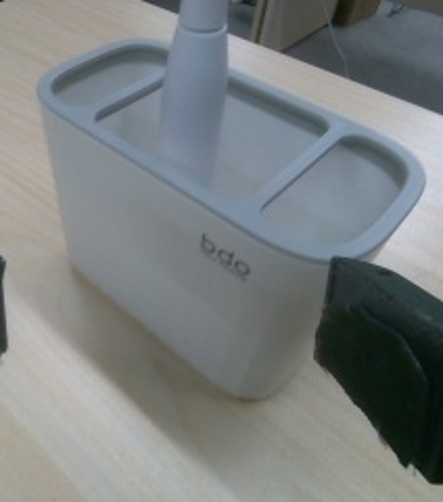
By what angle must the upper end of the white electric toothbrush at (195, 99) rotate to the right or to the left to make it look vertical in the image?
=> turn it 5 degrees to the left
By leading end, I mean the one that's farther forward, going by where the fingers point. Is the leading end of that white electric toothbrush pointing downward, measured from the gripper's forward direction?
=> yes
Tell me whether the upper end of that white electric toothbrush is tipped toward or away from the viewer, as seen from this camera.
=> toward the viewer
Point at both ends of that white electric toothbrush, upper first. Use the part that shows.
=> (203, 1) and (187, 186)
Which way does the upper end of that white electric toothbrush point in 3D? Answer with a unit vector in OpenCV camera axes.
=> x=0.12, y=-0.72, z=-0.68
